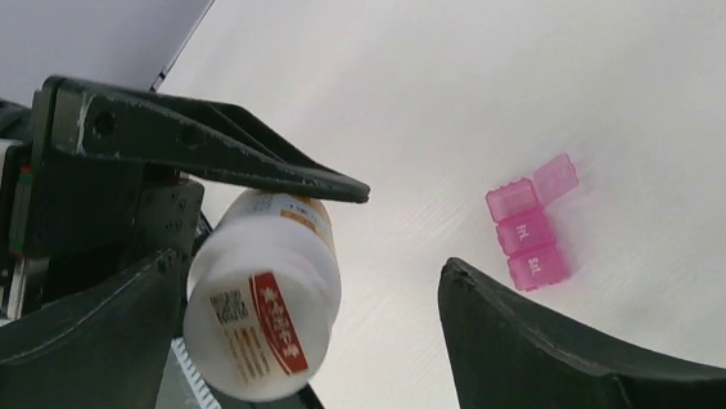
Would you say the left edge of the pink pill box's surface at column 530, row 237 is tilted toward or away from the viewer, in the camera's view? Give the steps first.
Normal (right, down, forward): [-0.52, -0.20, -0.83]
Result: Away
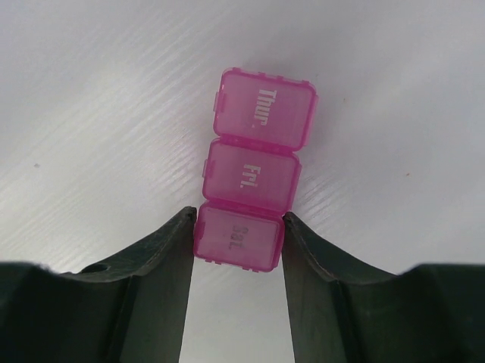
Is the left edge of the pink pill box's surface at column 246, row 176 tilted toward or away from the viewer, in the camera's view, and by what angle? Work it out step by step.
Normal (right, down, forward): [-0.09, 0.23, -0.97]
Result: Away by 4 degrees
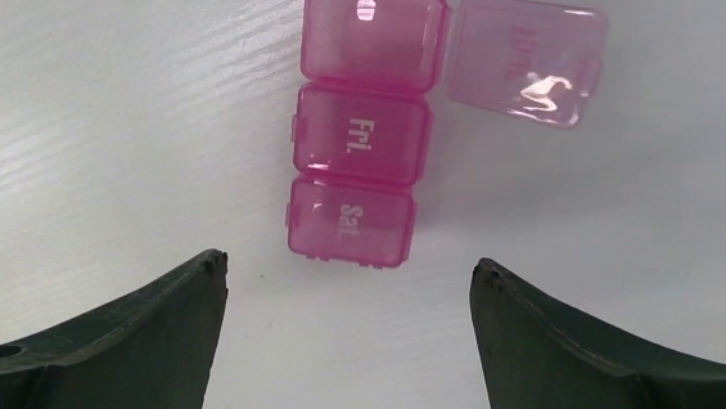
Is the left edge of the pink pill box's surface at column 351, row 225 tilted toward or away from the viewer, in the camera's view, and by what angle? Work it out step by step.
Normal (right, down, forward): [-0.09, 0.38, -0.92]
Result: Away by 7 degrees
